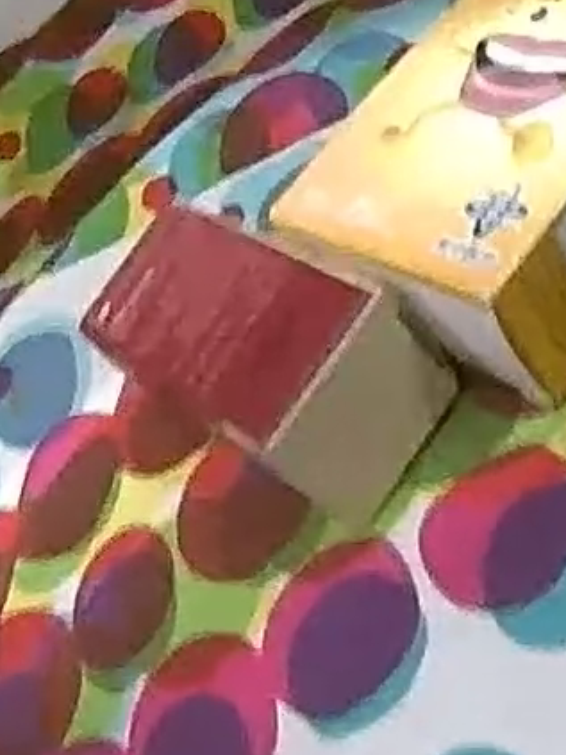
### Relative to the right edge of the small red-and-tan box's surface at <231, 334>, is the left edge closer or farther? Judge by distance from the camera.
Farther

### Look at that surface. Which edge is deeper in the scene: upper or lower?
Upper

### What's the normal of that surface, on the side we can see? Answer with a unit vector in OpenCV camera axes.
x=-0.55, y=-0.48, z=-0.68

